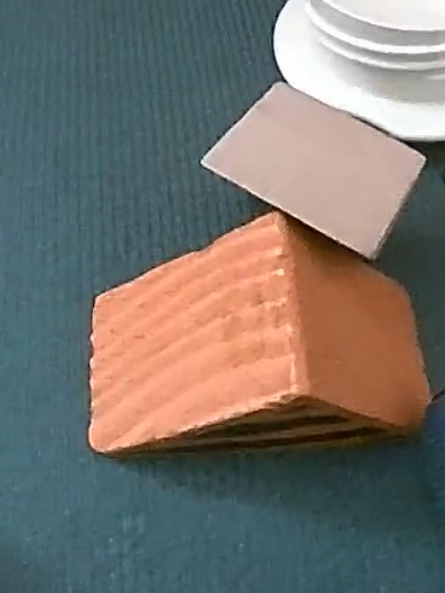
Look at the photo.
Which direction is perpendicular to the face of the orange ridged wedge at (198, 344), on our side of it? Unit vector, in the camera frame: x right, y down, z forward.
[-0.61, -0.37, -0.70]

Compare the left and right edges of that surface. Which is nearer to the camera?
The right edge.

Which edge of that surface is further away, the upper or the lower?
The upper edge.

